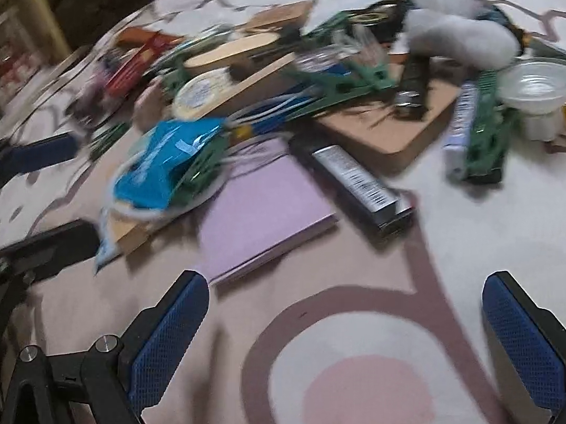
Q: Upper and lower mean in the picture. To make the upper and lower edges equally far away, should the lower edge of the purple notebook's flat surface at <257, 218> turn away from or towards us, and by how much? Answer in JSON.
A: {"turn": "away", "degrees": 43}
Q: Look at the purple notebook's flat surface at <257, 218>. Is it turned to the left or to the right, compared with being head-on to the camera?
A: Left.
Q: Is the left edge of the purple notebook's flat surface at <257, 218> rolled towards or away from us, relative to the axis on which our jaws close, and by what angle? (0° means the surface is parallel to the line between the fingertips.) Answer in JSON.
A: {"direction": "away", "degrees": 11}
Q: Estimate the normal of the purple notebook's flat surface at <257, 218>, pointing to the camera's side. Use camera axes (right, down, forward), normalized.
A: [-0.32, -0.64, -0.69]
